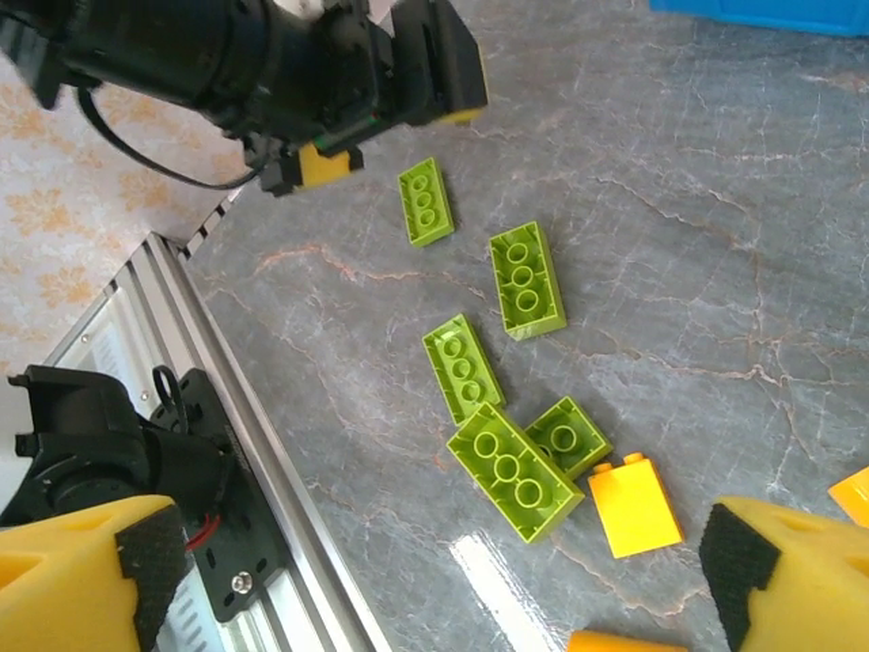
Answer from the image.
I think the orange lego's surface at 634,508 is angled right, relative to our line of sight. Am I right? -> No.
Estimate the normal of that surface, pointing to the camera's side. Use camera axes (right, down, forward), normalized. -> [-0.50, -0.31, -0.81]
